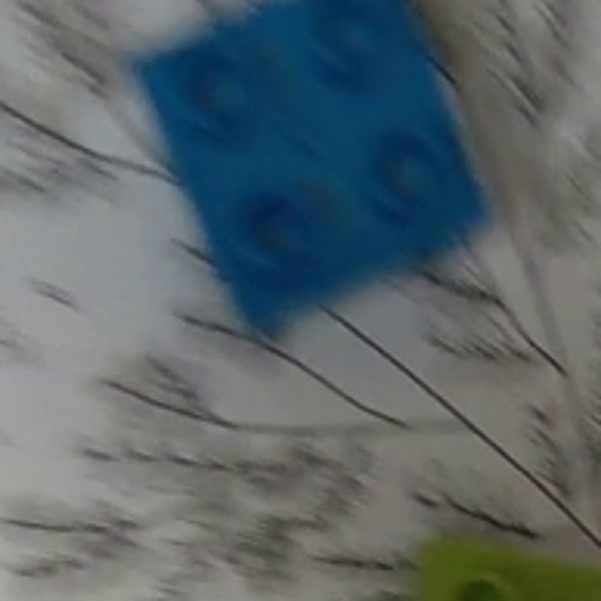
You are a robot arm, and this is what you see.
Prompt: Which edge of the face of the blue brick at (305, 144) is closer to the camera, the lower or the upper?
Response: The lower edge

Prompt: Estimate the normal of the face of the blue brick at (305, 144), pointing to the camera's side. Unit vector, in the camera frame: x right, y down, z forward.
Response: x=-0.02, y=-0.14, z=-0.99

